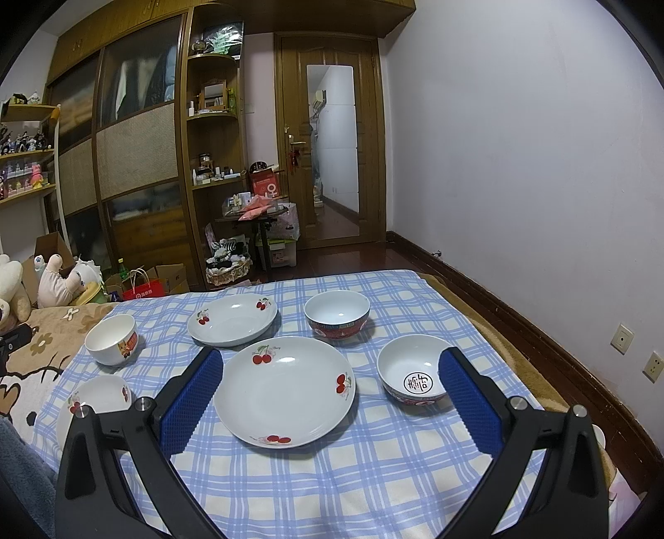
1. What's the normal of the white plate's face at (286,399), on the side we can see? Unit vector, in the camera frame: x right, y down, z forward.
(-0.07, -0.88, -0.47)
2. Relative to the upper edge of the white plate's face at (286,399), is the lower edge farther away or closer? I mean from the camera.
Closer.
